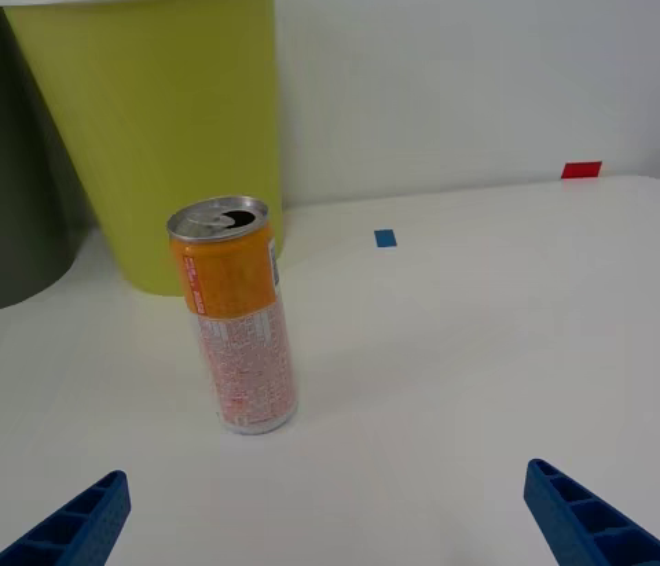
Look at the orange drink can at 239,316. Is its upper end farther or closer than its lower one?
closer
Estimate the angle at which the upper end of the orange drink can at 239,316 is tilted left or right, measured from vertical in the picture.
left by 12°
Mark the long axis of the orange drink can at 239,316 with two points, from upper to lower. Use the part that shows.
214,198 and 265,431
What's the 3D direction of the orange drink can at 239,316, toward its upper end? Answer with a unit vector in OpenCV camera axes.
x=-0.09, y=-0.86, z=-0.50
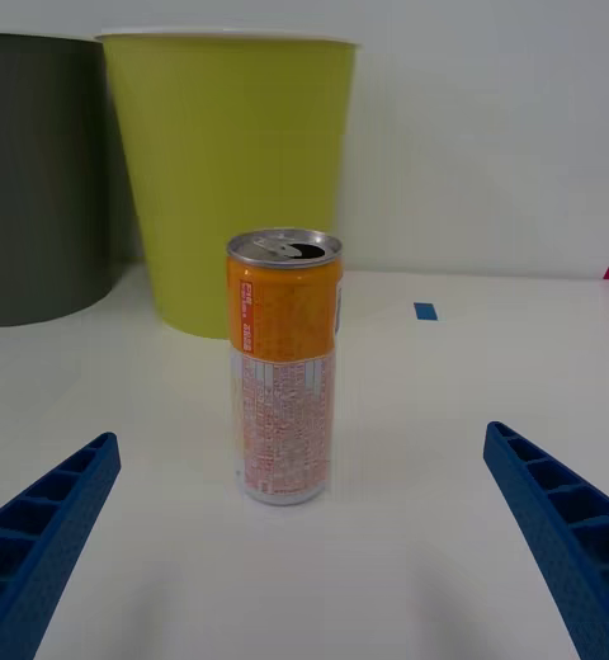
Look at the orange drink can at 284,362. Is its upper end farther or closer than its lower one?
closer
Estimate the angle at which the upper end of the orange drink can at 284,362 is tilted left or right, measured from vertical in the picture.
right by 1°
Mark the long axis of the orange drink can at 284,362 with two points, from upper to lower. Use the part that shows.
287,228 and 281,504
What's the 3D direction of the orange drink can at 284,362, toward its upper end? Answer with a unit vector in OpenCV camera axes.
x=0.04, y=-0.88, z=-0.47
